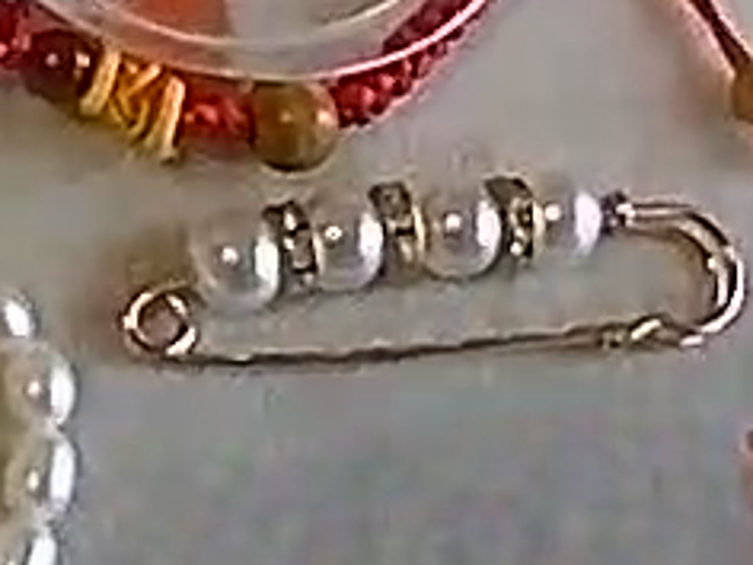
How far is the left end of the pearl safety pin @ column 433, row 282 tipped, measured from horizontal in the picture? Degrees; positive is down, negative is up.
3

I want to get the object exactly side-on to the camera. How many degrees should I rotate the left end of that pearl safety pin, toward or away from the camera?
turn it 25 degrees away from the camera

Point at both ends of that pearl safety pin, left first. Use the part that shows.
column 118, row 299 and column 747, row 267

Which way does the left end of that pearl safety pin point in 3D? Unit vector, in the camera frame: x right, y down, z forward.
[-0.92, 0.05, -0.39]

